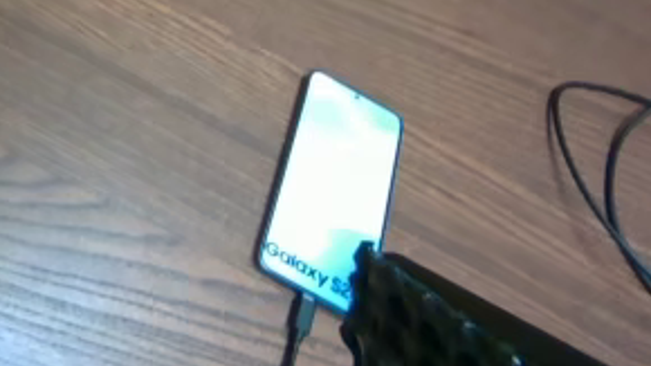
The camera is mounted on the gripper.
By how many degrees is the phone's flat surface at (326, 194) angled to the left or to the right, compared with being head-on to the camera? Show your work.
Normal (right, down, forward): (0.54, -0.34, -0.77)
Result: Right by 35°

